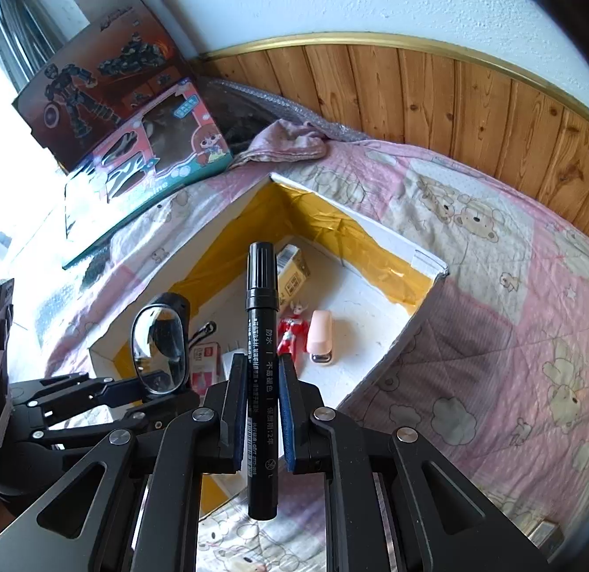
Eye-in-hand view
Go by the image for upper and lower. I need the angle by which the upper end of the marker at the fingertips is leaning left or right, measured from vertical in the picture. 0°
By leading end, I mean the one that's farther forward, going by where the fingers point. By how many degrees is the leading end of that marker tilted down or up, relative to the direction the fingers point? 55° up
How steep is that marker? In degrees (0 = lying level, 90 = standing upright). 9°
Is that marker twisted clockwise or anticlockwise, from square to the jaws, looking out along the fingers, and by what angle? 0°
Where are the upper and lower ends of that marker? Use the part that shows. (262, 242) and (262, 520)
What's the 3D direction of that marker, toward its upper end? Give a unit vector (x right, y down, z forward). x=-0.04, y=-0.93, z=0.35
